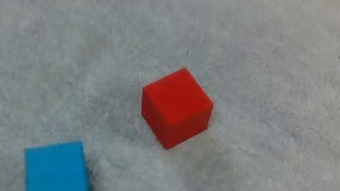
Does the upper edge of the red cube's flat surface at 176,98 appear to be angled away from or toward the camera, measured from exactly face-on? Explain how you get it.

Normal (right, down, forward): [0.07, -0.58, -0.81]
Result: away

